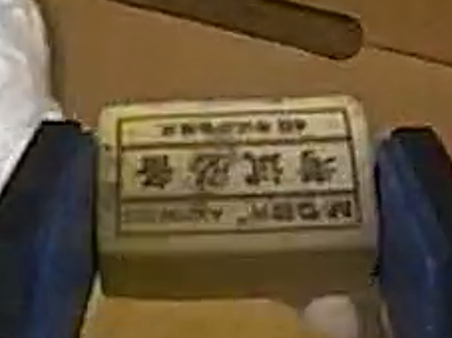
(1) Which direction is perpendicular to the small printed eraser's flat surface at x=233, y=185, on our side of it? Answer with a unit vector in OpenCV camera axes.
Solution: x=-0.01, y=-0.65, z=-0.76
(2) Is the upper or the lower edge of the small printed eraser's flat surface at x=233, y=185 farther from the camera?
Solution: upper
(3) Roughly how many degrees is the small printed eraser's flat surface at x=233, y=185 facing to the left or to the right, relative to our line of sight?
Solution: 0°
